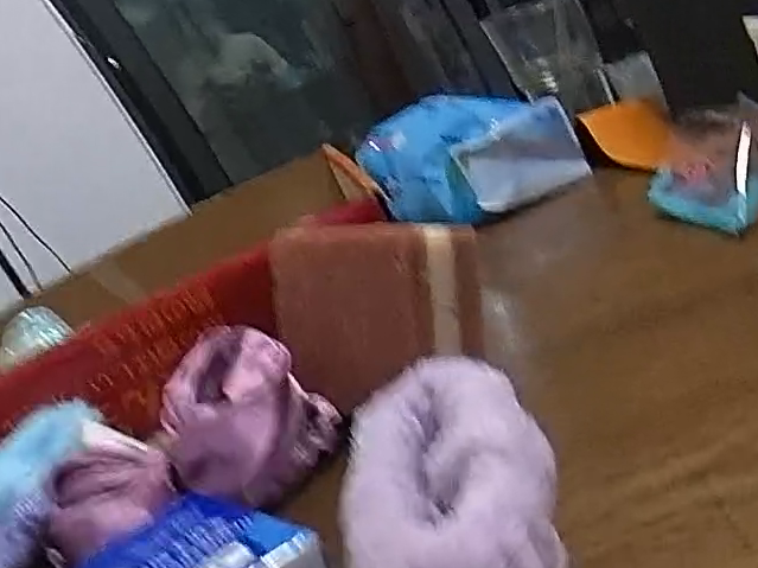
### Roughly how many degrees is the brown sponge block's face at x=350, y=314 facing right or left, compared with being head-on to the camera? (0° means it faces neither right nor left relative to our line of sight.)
Left by 55°.

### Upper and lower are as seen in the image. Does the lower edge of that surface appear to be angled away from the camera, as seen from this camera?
Yes.

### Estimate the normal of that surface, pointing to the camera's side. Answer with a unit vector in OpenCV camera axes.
x=-0.79, y=0.08, z=-0.61

